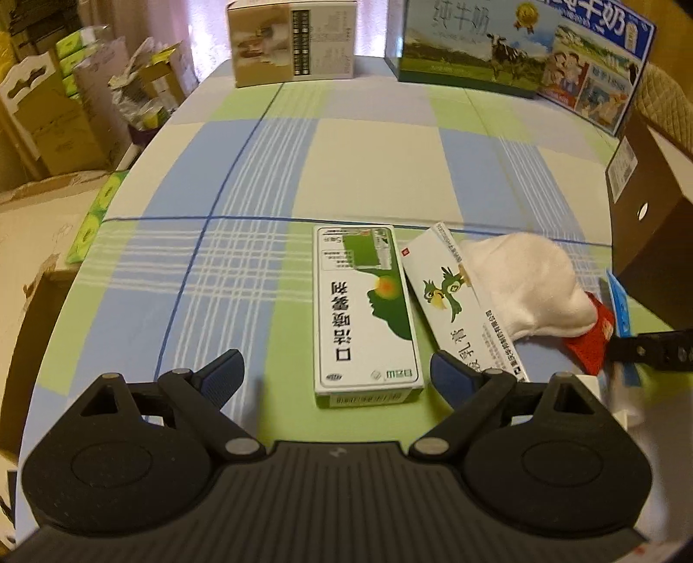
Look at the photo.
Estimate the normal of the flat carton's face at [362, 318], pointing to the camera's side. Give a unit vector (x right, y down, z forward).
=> x=0.04, y=-0.57, z=-0.82
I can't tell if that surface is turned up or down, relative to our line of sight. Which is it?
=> Up.
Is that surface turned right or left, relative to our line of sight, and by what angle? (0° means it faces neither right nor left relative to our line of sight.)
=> Right by 5 degrees.
